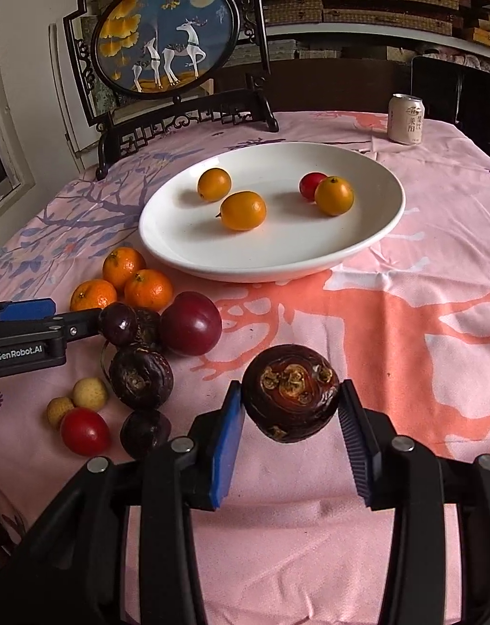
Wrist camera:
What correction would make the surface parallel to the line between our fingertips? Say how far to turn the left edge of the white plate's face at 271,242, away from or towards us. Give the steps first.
Normal (right, down, forward): [-0.19, -0.62, -0.76]
Line between the fingertips: [0.99, 0.00, -0.16]
Result: Turn it towards us by 4°.
